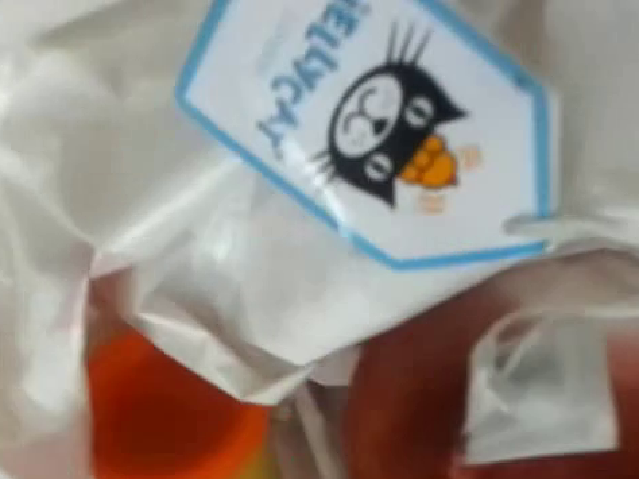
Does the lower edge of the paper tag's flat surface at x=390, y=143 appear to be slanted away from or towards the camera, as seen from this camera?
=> away from the camera
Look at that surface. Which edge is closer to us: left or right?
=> the right edge
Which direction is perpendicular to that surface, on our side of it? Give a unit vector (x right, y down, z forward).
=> x=-0.28, y=0.52, z=-0.81
